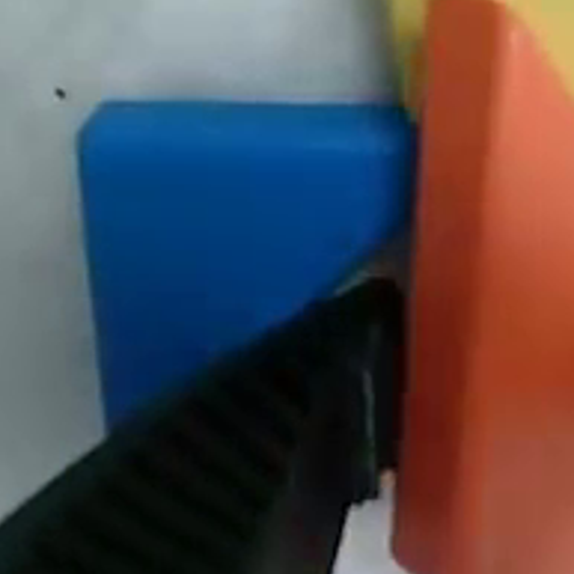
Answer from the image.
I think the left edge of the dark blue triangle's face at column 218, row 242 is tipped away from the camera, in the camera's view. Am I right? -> yes
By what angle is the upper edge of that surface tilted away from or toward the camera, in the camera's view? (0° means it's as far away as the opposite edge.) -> toward by 28°
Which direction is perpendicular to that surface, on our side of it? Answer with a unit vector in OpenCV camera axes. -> (-0.18, 0.49, -0.85)
